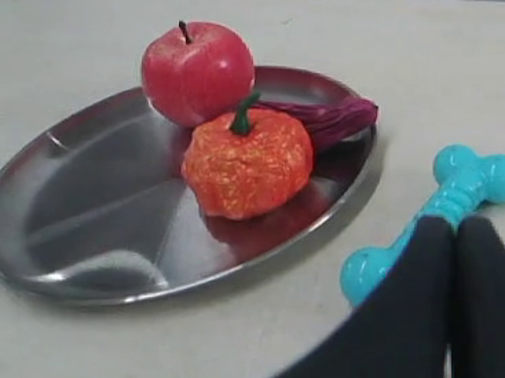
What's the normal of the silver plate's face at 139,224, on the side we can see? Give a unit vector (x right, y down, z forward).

x=-0.23, y=-0.78, z=-0.58

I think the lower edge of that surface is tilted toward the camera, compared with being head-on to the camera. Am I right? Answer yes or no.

Yes

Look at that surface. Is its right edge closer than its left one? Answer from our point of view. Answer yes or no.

Yes

